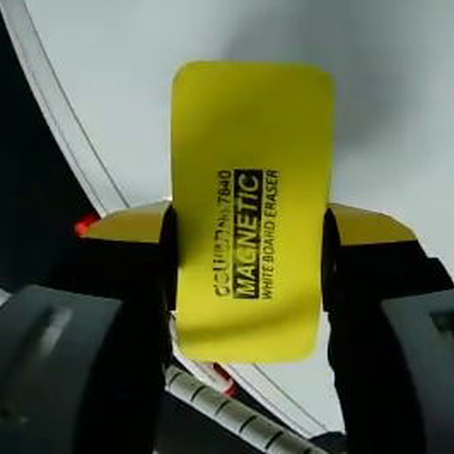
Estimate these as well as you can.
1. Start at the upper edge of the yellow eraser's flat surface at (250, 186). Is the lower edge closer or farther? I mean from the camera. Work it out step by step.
Normal (right, down, forward): x=-0.03, y=0.27, z=-0.96
Result: Farther.
